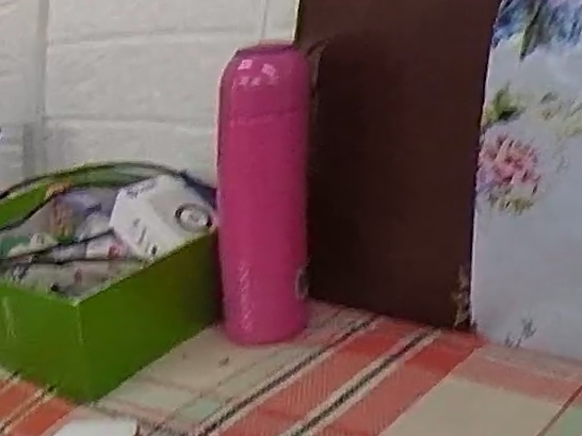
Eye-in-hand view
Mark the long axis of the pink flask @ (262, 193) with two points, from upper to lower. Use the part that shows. (276, 42) and (262, 345)
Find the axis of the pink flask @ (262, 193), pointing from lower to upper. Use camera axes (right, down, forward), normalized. [-0.01, -0.97, -0.23]
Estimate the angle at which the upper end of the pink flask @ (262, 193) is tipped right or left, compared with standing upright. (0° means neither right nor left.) right by 4 degrees
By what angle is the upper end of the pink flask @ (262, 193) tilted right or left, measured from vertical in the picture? right by 3 degrees
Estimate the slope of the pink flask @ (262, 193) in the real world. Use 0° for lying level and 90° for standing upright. 84 degrees
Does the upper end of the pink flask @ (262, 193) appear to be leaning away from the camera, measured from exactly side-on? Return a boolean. false
